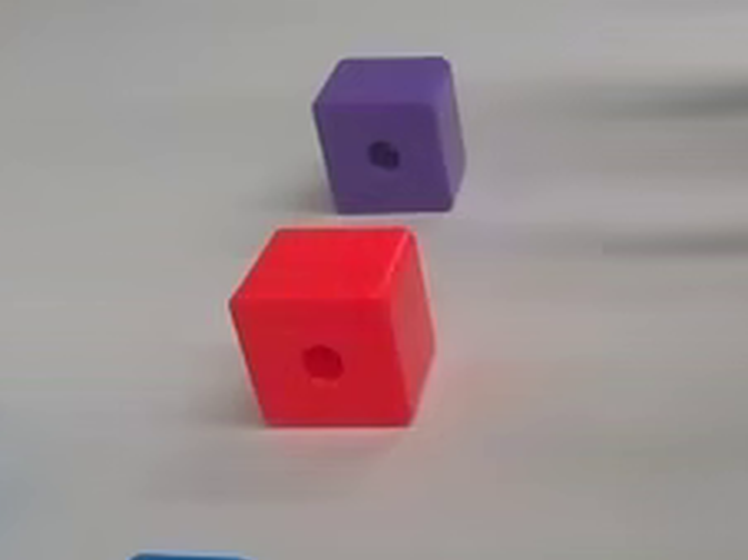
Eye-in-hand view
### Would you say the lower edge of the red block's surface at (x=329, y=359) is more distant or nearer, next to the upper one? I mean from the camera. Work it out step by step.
Normal (right, down, forward): x=-0.24, y=0.48, z=-0.85
Result: more distant

